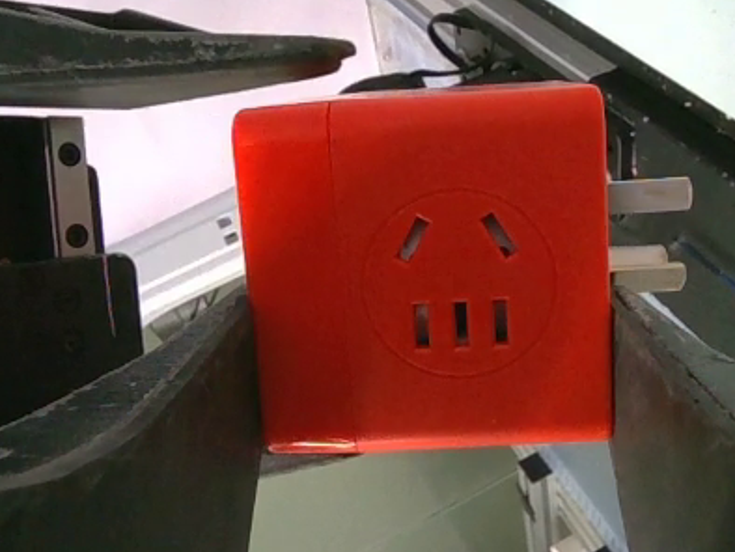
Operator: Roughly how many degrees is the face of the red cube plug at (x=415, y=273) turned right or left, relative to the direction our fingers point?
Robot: left by 2 degrees
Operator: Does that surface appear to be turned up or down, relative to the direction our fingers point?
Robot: up
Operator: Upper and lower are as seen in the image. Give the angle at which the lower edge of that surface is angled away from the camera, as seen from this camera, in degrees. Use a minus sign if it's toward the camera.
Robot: 10
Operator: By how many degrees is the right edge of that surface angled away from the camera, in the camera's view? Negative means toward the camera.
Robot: -4
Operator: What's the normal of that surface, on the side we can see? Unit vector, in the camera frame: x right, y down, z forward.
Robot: (-0.12, 0.18, -0.98)
